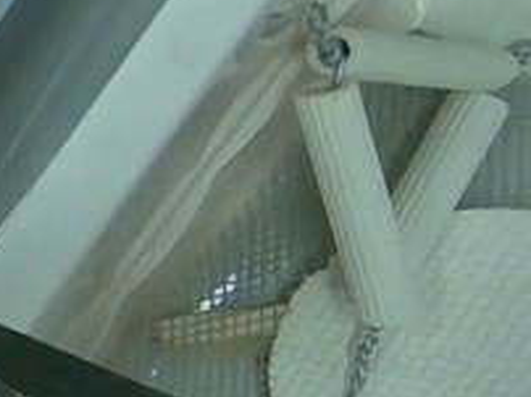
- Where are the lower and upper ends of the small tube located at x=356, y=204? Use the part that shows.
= x=392, y=325 and x=322, y=87
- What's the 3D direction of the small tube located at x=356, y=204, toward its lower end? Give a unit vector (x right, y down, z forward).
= x=0.19, y=0.84, z=0.51
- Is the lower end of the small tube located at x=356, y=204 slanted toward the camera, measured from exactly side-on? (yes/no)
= No
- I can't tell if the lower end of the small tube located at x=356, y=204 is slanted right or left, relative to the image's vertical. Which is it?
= Right
